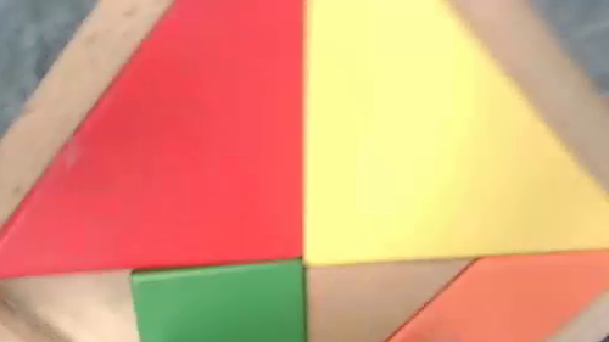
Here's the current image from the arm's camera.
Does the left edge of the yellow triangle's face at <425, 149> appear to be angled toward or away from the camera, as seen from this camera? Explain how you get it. Normal (right, down, forward): (0.14, 0.16, -0.98)
Result: Toward
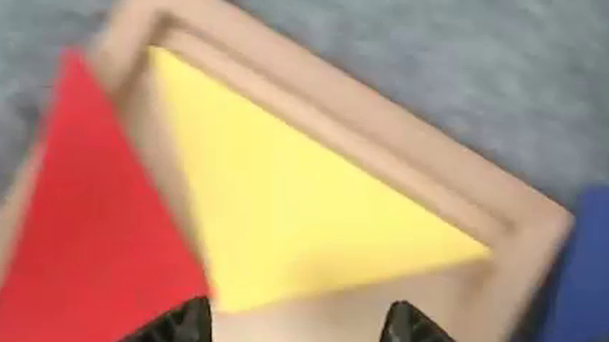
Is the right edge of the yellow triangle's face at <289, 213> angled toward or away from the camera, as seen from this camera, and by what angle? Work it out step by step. Normal (right, down, forward): (-0.01, -0.05, -1.00)
Result: Toward by 2 degrees
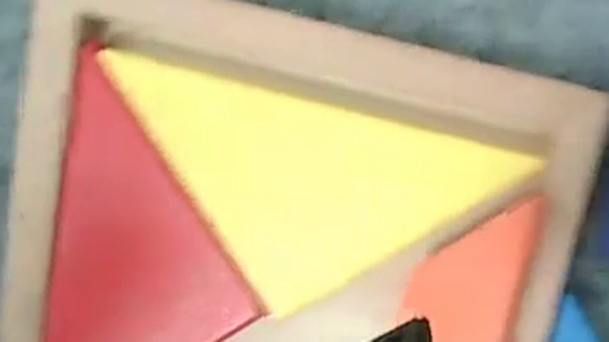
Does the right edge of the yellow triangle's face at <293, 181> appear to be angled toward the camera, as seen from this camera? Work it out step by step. Normal (right, down, forward): (-0.30, 0.12, -0.95)
Result: Yes
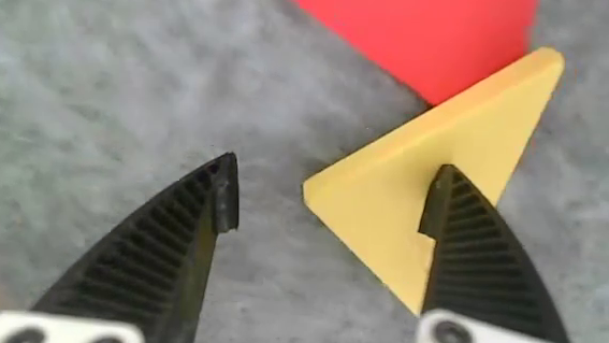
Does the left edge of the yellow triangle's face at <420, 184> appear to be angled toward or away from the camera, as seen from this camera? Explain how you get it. Normal (right, down, forward): (0.23, 0.59, -0.77)
Result: Toward
